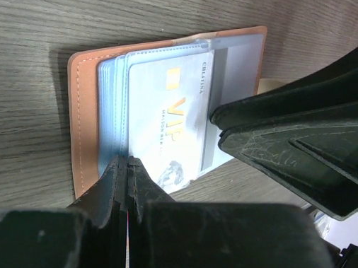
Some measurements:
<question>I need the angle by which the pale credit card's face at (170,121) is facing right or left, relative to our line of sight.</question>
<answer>Right by 46°.</answer>
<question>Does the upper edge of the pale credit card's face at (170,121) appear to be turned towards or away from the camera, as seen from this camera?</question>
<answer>Towards the camera.</answer>
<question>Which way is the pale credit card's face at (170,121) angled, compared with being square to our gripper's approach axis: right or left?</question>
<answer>Right.</answer>
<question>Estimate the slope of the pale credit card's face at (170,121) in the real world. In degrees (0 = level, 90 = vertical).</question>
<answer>1°.</answer>
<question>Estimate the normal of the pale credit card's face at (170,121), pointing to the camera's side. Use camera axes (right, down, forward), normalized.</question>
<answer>[0.70, 0.34, -0.63]</answer>
